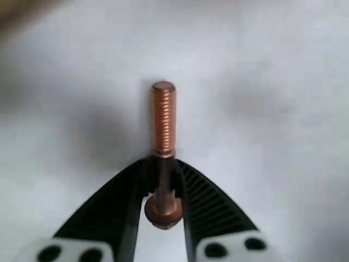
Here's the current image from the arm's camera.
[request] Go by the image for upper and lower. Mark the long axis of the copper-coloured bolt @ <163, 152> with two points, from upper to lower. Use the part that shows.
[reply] <162, 81> and <164, 229>
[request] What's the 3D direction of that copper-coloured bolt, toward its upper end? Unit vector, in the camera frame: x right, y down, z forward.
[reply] [0.00, -0.92, -0.40]
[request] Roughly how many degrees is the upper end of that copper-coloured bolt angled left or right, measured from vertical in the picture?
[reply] Left by 1 degree.
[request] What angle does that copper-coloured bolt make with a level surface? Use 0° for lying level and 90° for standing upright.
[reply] 14 degrees.
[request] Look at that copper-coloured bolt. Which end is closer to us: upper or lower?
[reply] Upper.
